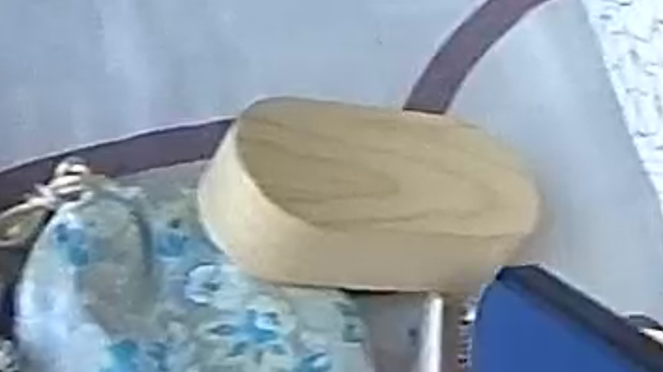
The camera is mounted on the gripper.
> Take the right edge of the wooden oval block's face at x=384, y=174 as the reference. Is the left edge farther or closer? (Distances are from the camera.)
Closer.
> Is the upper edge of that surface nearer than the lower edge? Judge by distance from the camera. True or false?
False.
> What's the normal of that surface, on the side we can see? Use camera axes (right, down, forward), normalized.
(0.48, -0.54, -0.69)
